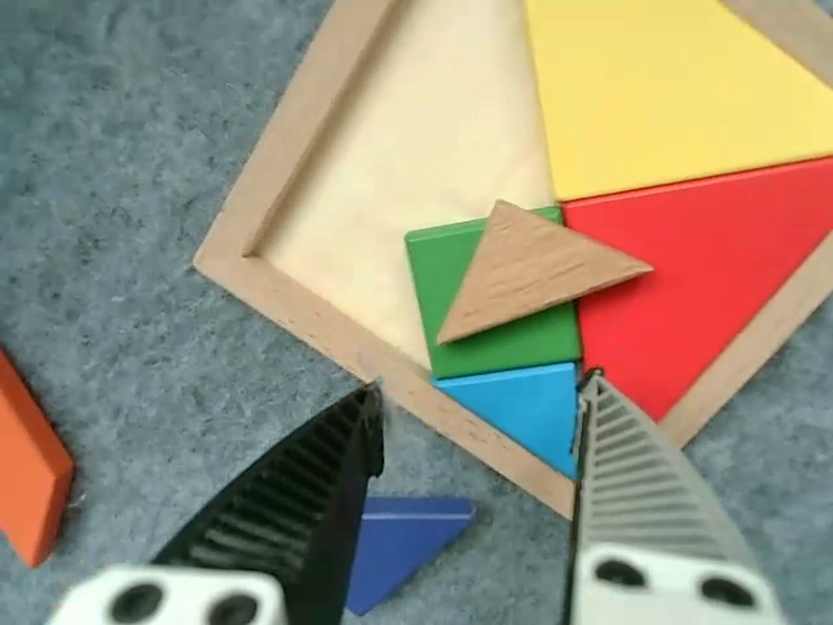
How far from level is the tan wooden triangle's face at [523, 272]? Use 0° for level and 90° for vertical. 3 deg
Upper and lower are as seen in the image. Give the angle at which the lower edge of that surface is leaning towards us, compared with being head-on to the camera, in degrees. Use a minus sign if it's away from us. -11
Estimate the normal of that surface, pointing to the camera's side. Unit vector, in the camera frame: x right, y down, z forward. (-0.14, 0.25, -0.96)
